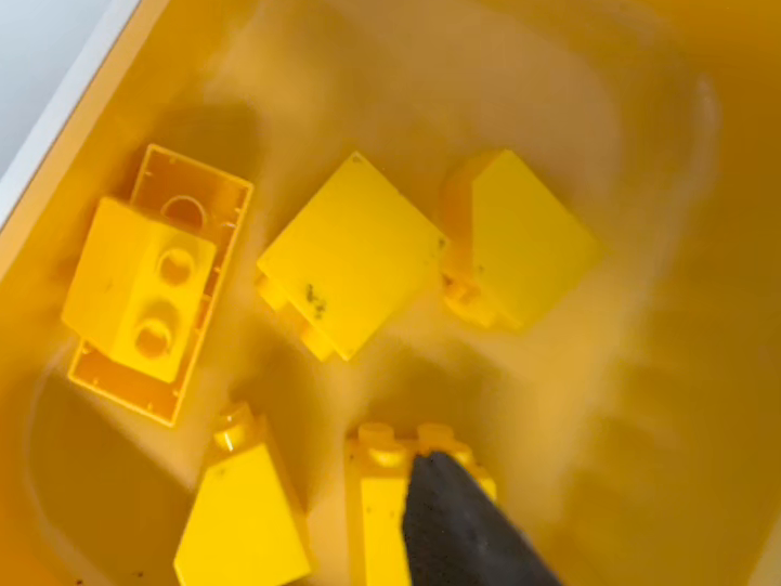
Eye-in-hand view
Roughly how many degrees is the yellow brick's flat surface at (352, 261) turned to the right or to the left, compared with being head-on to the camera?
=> To the right by 5°.
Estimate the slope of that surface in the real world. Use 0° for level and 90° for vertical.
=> 2°.
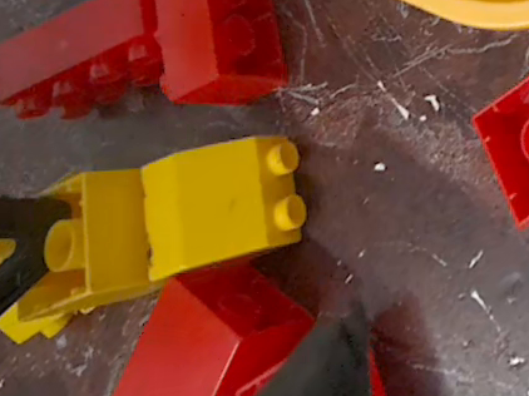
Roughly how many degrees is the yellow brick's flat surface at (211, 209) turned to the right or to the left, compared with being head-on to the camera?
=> To the right by 2°.
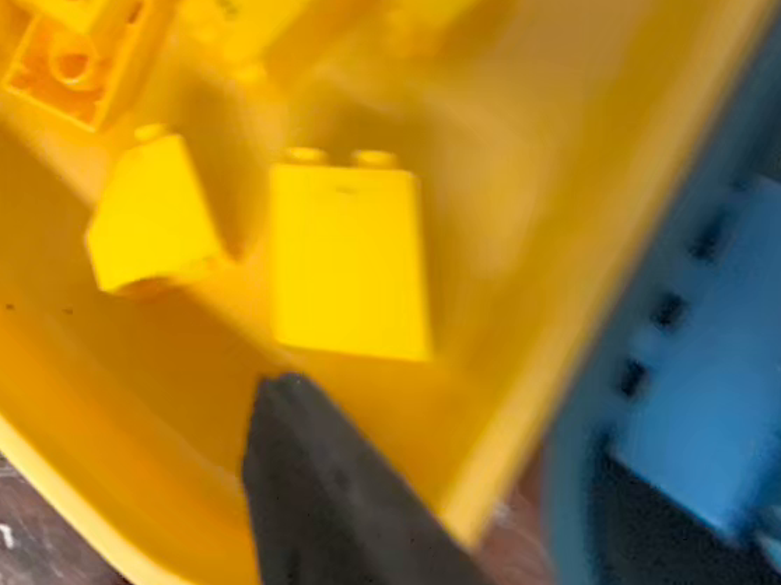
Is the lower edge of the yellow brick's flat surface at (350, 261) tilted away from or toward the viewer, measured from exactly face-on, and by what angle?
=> Toward the viewer by 7°.
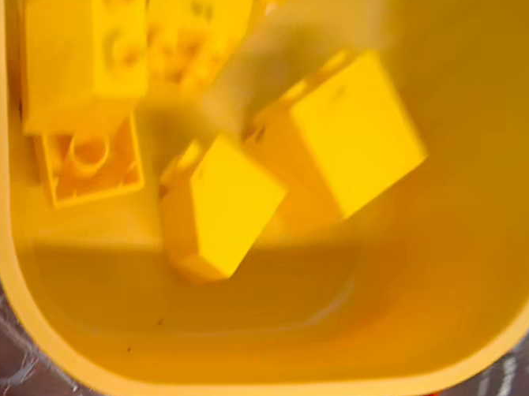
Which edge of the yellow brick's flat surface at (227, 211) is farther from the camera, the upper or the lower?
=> The upper edge.
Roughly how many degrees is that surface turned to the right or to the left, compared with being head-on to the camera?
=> To the right by 24°.
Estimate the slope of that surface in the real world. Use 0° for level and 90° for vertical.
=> 1°.
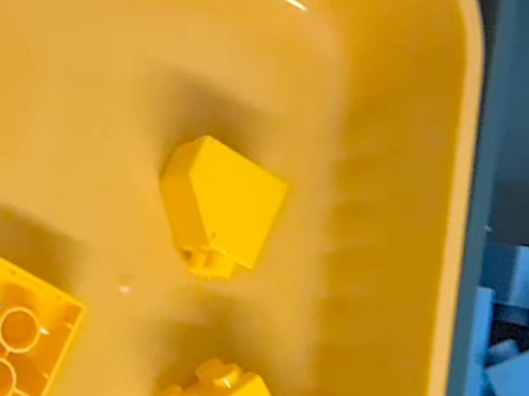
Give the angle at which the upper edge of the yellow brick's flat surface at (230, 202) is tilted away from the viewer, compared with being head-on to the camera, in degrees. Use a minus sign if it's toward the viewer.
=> 2
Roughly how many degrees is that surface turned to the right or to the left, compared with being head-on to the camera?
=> To the right by 22°.
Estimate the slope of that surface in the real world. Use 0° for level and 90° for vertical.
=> 3°.
